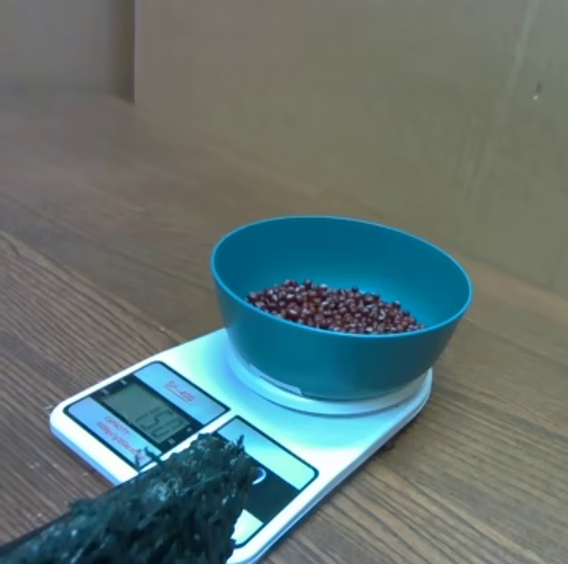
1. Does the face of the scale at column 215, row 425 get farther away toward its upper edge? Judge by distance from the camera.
Yes
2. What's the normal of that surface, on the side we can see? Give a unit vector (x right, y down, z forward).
x=0.01, y=-0.84, z=-0.54
